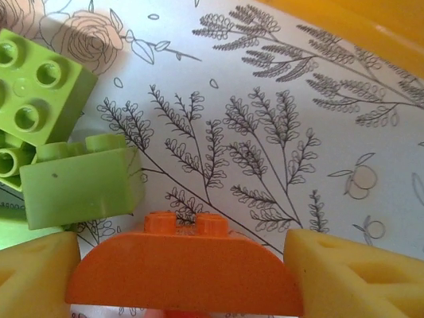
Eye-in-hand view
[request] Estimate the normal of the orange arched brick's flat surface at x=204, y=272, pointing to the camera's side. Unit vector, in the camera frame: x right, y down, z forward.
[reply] [0.12, -0.17, -0.98]
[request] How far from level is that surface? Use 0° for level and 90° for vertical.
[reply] 13 degrees.
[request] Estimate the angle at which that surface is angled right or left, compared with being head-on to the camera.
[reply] Right by 5 degrees.
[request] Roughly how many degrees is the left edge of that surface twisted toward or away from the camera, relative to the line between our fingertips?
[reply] Toward by 1 degree.
